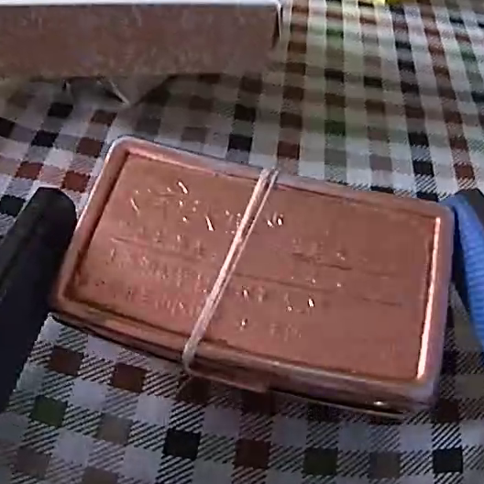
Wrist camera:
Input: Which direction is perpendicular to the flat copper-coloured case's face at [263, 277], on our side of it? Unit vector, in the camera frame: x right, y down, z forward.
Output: (-0.01, -0.40, -0.92)
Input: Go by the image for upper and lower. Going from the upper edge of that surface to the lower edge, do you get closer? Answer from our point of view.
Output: yep
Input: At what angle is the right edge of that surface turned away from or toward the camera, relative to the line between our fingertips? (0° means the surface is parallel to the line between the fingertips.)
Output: 0 degrees
